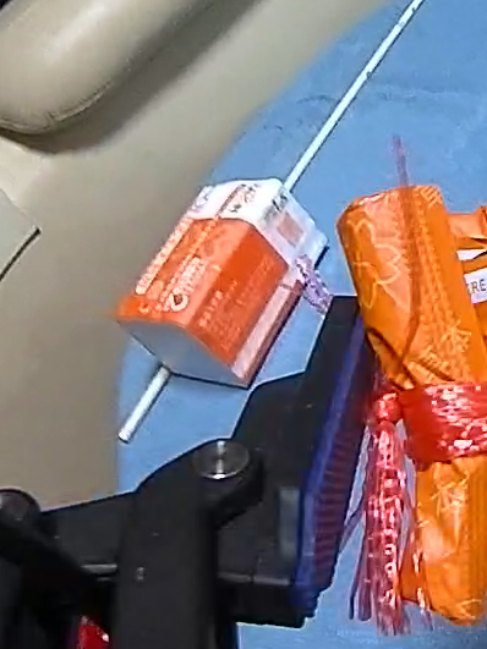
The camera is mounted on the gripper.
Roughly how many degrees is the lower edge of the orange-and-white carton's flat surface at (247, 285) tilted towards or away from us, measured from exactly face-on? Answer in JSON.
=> {"direction": "none", "degrees": 0}
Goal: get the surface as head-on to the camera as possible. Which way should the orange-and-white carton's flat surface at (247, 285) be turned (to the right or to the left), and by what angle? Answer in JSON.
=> {"turn": "left", "degrees": 40}
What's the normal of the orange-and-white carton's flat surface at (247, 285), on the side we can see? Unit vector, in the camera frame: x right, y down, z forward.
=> x=0.63, y=0.04, z=-0.77
